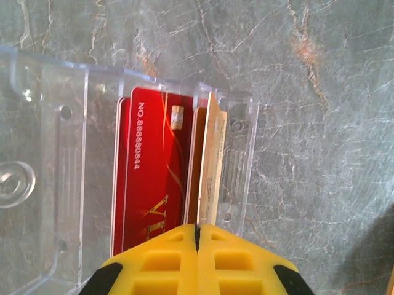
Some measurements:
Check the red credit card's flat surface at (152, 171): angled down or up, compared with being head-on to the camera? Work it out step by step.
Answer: Normal (right, down, forward): [0.76, 0.13, -0.63]
Result: down
